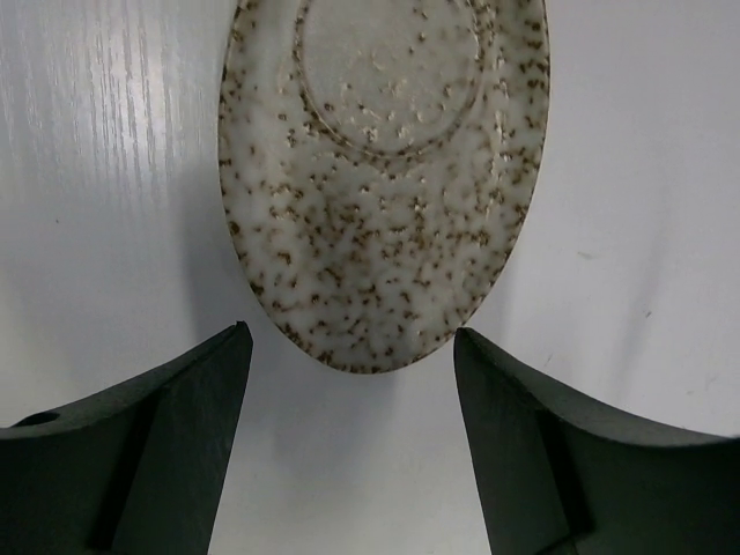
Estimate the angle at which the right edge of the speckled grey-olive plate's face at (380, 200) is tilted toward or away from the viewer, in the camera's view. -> 15 degrees away
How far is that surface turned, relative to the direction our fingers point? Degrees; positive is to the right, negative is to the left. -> 16
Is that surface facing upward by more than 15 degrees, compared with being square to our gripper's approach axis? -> yes
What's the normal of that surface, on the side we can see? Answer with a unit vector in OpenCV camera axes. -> (0.23, 0.27, -0.93)
